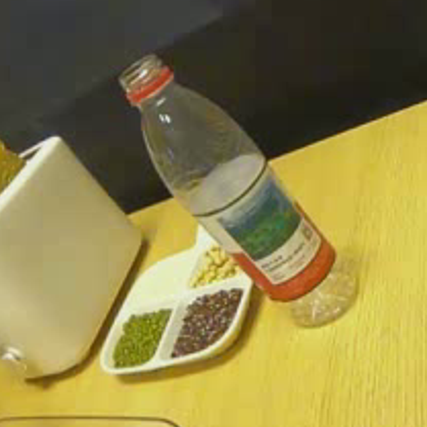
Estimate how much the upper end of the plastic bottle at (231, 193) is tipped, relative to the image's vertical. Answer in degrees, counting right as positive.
-39
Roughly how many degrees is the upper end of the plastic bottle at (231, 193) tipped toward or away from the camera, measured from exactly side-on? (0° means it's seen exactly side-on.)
toward by 16°
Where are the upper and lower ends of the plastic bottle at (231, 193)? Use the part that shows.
(134, 64) and (339, 315)
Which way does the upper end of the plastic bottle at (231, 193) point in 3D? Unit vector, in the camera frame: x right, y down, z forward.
[-0.59, -0.76, -0.26]
